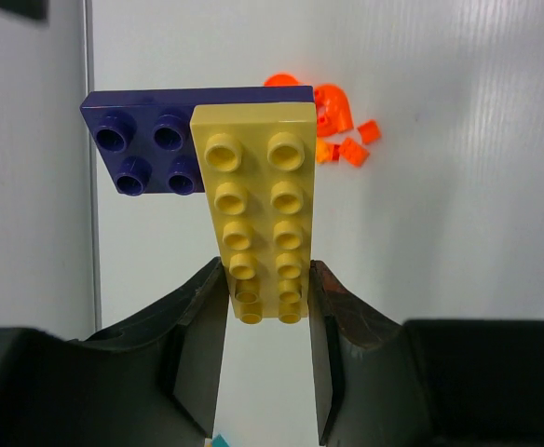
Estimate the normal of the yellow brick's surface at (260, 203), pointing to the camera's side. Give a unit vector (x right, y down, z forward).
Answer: x=-0.01, y=0.68, z=-0.73
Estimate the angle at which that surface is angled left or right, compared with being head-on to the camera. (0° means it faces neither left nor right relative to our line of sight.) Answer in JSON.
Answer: {"direction": "left", "degrees": 3}
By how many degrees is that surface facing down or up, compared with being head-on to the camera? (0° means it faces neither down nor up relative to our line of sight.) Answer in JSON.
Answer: {"direction": "down", "degrees": 40}
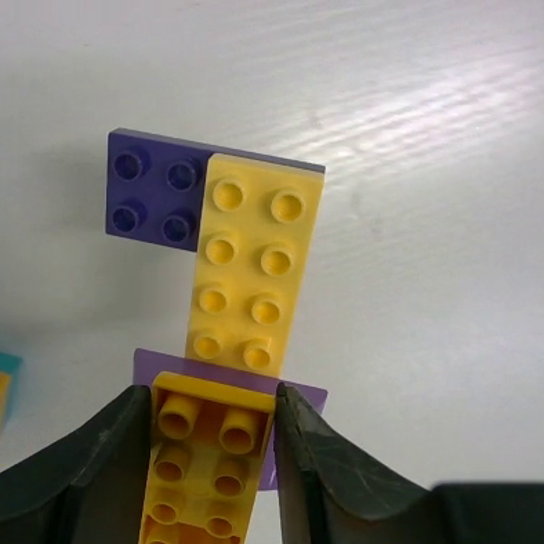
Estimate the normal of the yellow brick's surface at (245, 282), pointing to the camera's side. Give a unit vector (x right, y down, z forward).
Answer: x=-0.04, y=0.32, z=-0.95
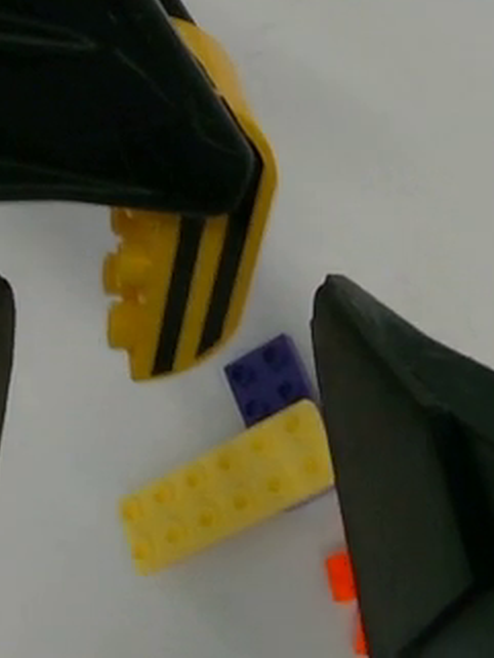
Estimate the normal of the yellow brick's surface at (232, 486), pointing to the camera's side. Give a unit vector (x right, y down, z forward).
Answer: x=-0.38, y=-0.21, z=-0.90
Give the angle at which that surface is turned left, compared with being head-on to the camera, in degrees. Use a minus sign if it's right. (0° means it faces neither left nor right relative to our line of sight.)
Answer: 24
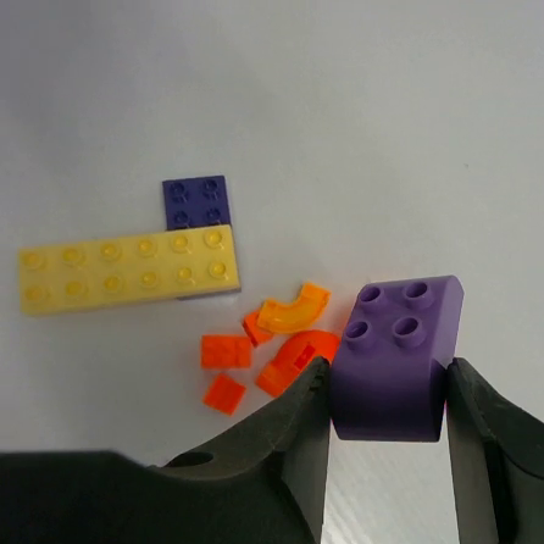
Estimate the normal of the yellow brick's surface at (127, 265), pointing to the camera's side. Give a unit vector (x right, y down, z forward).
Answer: x=-0.01, y=-0.26, z=-0.96
